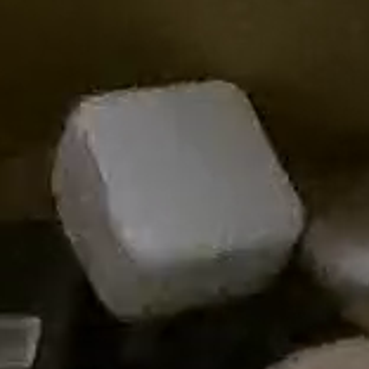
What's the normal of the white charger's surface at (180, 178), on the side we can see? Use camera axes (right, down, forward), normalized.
[0.25, -0.54, -0.80]
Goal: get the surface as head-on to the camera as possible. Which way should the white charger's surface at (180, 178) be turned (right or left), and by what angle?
turn it 17° left
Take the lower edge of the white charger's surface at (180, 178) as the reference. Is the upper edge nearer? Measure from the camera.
no
